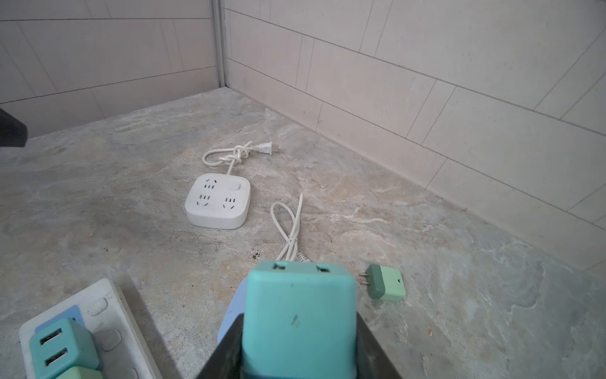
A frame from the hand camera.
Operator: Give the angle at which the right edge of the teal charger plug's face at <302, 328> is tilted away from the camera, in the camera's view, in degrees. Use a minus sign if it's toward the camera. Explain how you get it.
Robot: Normal (right, down, forward): (0.03, -0.19, -0.98)
Result: 2
